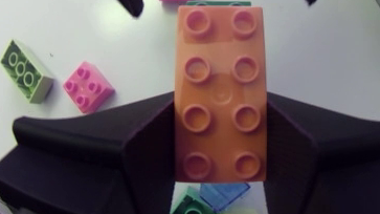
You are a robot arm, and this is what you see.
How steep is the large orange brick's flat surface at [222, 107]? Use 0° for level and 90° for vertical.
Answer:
2°
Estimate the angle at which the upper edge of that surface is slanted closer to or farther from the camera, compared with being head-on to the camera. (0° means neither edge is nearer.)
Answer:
1° farther
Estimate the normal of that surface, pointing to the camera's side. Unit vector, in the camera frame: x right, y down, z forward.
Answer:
x=-0.11, y=-0.01, z=-0.99
